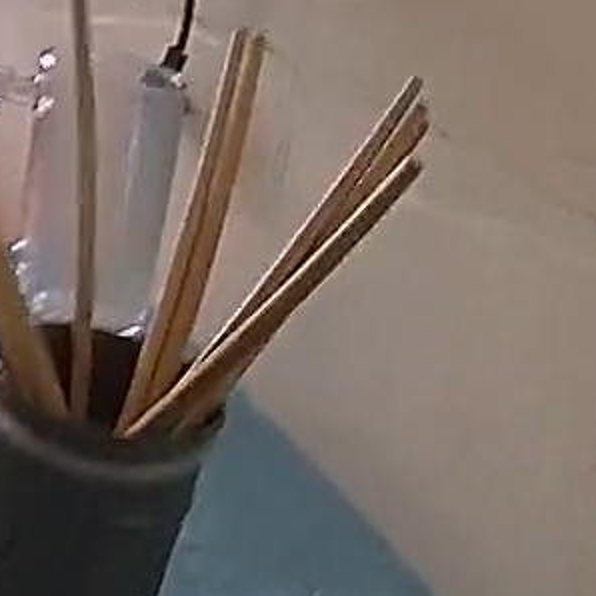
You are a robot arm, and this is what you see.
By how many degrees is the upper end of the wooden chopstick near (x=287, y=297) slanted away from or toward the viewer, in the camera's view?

5° away

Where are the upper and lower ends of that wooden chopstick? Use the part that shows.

(x=417, y=154) and (x=150, y=435)

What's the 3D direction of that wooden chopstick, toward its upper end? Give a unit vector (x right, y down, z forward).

x=0.72, y=-0.69, z=0.09

